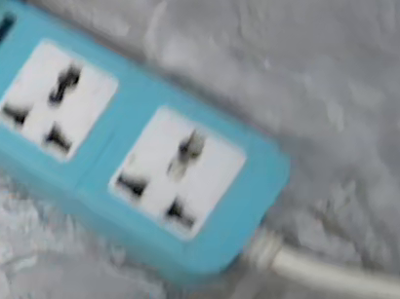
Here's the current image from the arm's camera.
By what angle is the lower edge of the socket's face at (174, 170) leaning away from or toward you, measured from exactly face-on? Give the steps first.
Normal (right, down, forward): x=0.24, y=-0.35, z=-0.91
Result: Toward me by 19°
